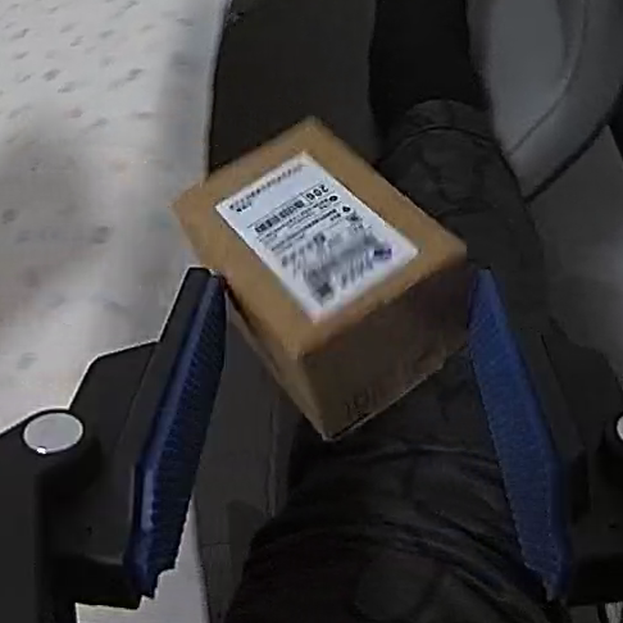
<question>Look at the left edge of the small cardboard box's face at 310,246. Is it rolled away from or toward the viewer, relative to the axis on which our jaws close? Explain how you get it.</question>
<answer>Normal (right, down, forward): x=-0.21, y=-0.58, z=-0.79
Line between the fingertips: x=1.00, y=0.01, z=-0.04
Result: away from the viewer</answer>
